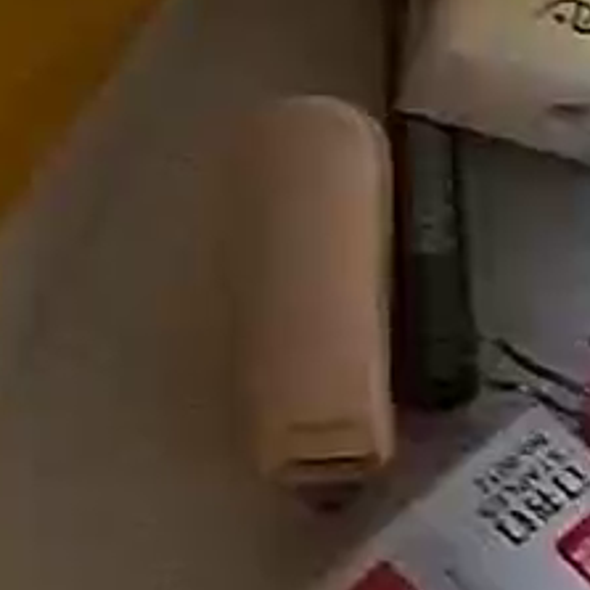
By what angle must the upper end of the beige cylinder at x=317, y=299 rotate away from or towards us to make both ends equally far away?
Turn it 10° towards us

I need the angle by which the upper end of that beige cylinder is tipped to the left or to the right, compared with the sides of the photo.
1° right

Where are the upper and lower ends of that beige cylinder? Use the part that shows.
x=322, y=96 and x=318, y=501

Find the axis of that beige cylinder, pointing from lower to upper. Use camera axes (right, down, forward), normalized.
[0.01, -0.99, 0.17]

